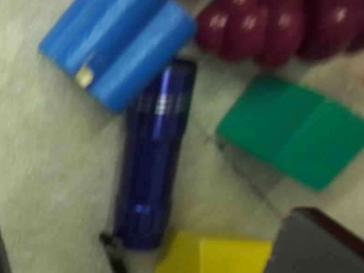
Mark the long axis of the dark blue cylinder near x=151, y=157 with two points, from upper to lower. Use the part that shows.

x=167, y=58 and x=135, y=250

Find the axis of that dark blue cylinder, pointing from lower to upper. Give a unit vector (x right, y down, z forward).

(0.14, -0.92, -0.36)

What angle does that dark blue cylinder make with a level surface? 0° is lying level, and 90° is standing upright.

2 degrees

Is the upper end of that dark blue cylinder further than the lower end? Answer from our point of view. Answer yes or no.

no

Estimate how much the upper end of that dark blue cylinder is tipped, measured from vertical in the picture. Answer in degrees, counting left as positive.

-10

